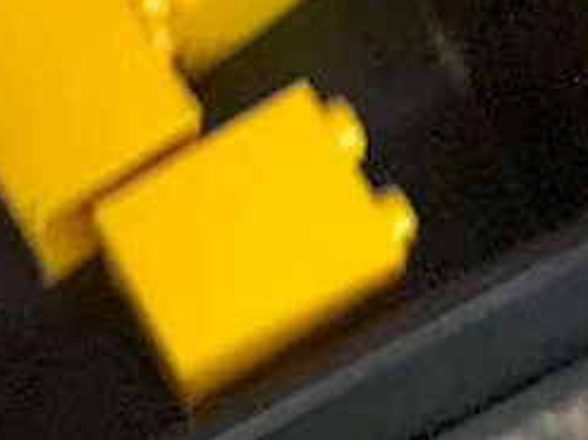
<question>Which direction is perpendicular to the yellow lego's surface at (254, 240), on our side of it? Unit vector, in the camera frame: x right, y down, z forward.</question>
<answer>x=0.05, y=-0.29, z=-0.96</answer>
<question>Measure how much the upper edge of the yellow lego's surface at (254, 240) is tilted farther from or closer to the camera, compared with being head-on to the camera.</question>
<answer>16° farther</answer>
